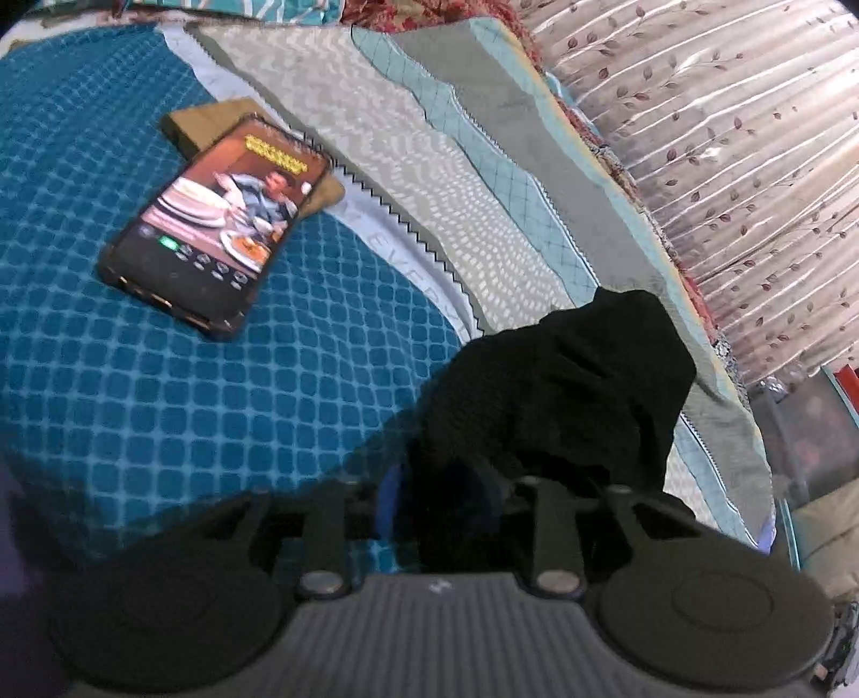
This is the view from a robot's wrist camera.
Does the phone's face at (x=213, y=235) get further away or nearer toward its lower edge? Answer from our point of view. nearer
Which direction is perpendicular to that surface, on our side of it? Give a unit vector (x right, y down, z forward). x=0.62, y=-0.43, z=-0.66
